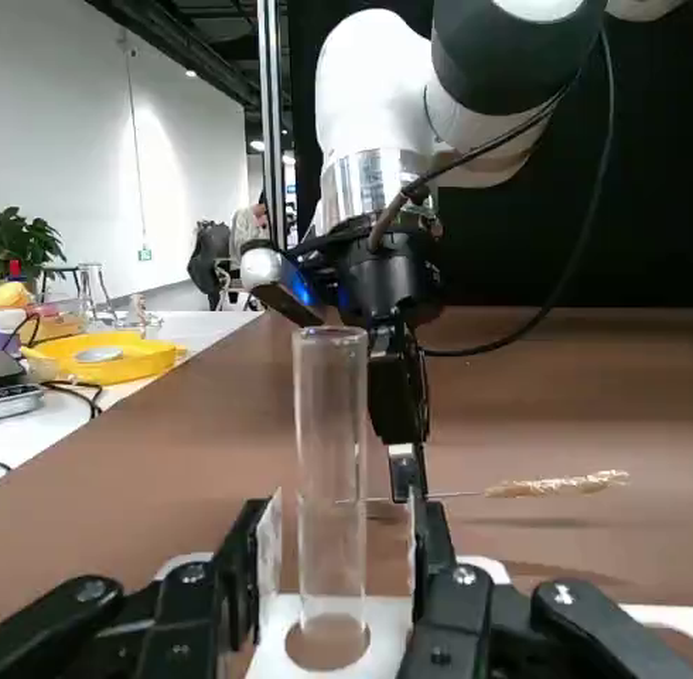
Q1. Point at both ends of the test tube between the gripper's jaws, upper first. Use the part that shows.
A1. (331,327) and (329,649)

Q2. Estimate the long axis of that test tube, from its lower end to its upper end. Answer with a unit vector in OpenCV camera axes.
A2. [0.01, -0.97, -0.24]

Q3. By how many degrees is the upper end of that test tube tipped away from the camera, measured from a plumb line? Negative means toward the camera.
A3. -2

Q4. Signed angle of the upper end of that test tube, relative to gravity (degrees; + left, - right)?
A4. -2

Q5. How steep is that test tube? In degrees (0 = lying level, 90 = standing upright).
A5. 87°

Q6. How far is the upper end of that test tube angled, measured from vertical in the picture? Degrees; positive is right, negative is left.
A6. 0

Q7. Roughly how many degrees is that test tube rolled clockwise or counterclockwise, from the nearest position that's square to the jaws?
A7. 2° clockwise

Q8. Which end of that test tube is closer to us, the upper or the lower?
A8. upper

